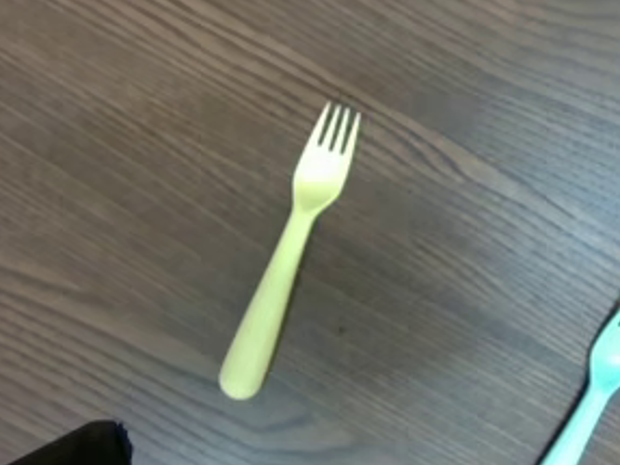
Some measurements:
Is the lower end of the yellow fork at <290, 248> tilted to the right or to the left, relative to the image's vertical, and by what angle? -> 22° left
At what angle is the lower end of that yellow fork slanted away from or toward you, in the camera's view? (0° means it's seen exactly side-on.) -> 7° away
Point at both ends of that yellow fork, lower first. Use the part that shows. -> <231, 397> and <346, 107>
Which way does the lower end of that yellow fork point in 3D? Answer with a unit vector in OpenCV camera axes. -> x=-0.36, y=0.93, z=0.09
